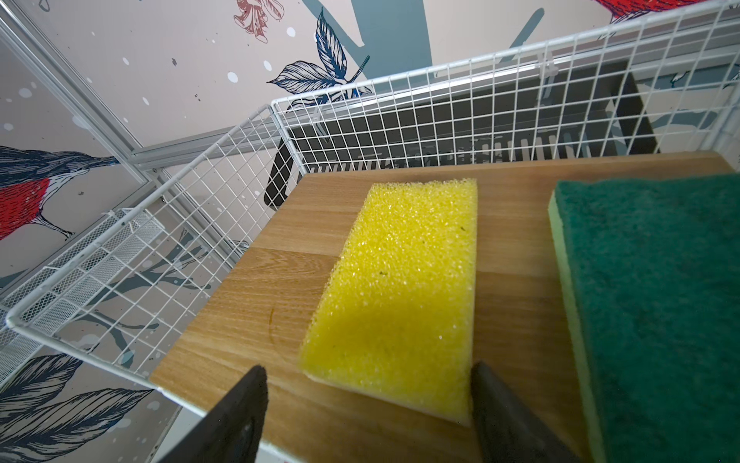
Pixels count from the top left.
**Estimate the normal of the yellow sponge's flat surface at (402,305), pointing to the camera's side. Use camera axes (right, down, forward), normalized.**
x=-0.27, y=-0.66, z=-0.70

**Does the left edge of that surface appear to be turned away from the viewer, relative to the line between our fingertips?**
Yes.

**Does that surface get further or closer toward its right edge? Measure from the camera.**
Closer.

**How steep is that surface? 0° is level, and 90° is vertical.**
3°.

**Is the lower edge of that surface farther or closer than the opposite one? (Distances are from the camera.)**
Closer.

